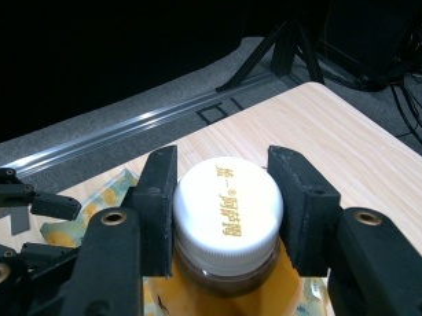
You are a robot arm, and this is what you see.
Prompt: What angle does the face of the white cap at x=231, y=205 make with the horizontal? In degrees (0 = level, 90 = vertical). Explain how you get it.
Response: Normal (right, down, forward): x=0.03, y=-0.67, z=-0.74
Up: x=0.04, y=-0.61, z=-0.79
Result: 4°.

